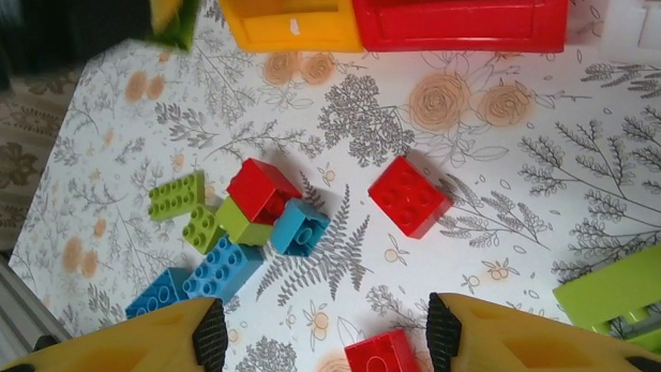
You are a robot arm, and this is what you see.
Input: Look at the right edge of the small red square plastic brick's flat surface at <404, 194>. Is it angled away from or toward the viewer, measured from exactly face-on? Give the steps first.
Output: Normal (right, down, forward): (-0.59, -0.24, -0.77)
Result: Toward the viewer
